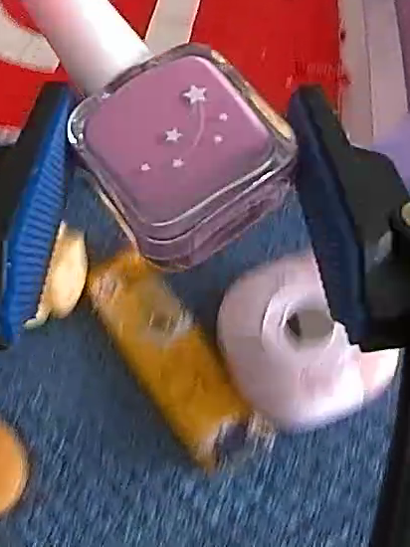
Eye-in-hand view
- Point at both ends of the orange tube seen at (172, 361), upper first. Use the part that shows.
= (112, 257) and (238, 459)
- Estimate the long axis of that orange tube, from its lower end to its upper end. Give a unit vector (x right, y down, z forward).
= (-0.50, -0.79, 0.36)
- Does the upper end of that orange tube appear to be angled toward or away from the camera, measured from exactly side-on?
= away
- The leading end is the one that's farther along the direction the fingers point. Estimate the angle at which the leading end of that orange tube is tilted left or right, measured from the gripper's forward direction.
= 30° left
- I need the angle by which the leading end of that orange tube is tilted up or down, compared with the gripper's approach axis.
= 19° up
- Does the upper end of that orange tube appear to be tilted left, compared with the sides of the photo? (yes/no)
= yes
